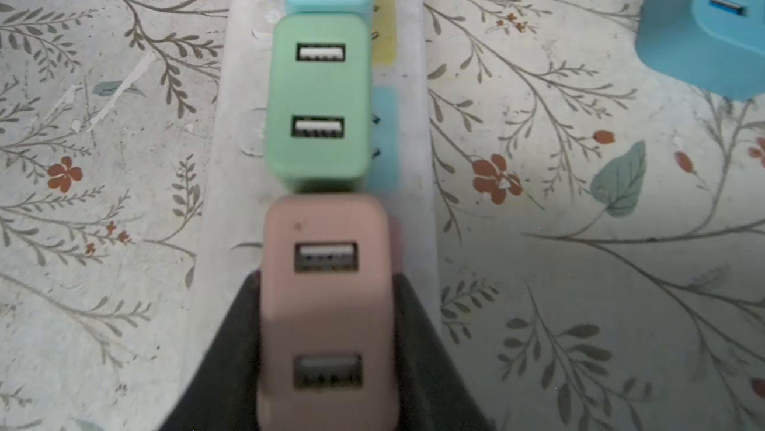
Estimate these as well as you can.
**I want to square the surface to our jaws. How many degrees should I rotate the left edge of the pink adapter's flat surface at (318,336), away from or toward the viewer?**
turn it 1 deg toward the viewer

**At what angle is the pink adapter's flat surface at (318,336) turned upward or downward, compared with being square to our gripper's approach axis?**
40 deg up

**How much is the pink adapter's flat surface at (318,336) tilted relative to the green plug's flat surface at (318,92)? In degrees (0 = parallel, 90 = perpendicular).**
13 deg

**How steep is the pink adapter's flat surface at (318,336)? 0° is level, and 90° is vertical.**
8 deg

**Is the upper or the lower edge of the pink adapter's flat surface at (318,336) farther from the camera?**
lower

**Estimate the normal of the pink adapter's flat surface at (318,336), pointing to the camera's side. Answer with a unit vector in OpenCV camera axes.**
x=0.13, y=0.10, z=-0.99

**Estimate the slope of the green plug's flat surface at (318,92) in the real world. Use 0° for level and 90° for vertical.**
5 deg

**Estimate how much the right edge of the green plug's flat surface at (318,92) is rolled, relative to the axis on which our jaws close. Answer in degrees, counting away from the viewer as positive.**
-1

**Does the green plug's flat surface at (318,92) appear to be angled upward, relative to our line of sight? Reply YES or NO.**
YES

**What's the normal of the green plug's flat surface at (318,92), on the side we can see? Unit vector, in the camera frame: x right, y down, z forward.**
x=0.11, y=-0.12, z=-0.99

